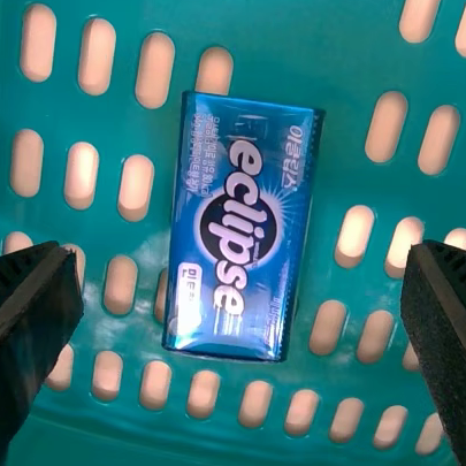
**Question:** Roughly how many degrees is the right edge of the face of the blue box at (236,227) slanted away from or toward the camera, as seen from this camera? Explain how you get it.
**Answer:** Normal (right, down, forward): [-0.08, 0.28, -0.96]
Result: 4 degrees toward.

